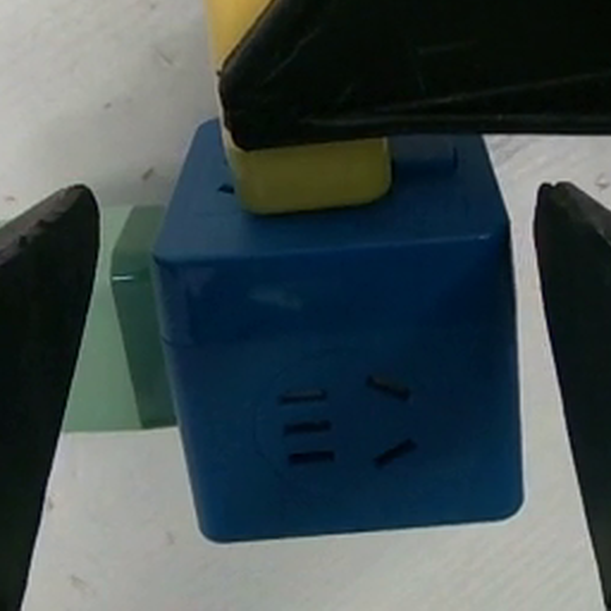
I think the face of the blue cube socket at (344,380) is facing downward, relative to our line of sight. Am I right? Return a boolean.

true

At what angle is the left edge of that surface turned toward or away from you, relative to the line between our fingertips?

1° away from me

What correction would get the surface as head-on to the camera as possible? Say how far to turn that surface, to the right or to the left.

turn it 2° to the right

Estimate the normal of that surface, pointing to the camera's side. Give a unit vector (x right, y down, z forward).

[-0.07, 0.45, -0.89]

